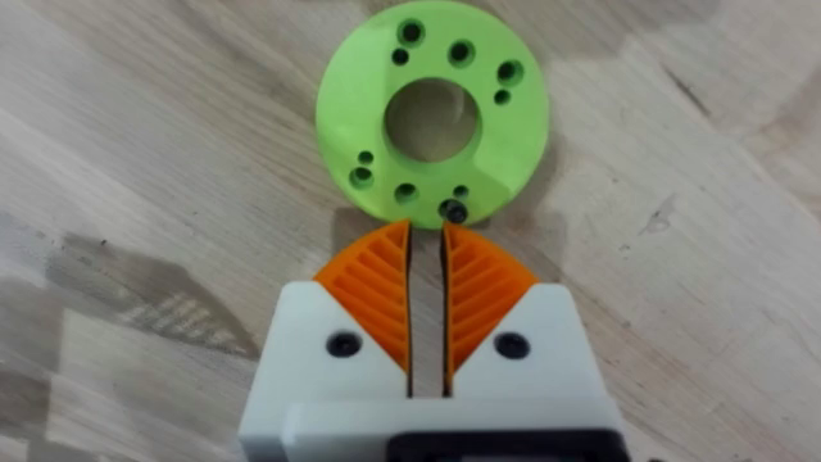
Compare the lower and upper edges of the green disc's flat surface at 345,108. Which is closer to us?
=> upper
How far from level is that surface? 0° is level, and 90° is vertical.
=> 1 deg
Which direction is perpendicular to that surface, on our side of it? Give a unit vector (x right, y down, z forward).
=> x=-0.02, y=0.41, z=-0.91
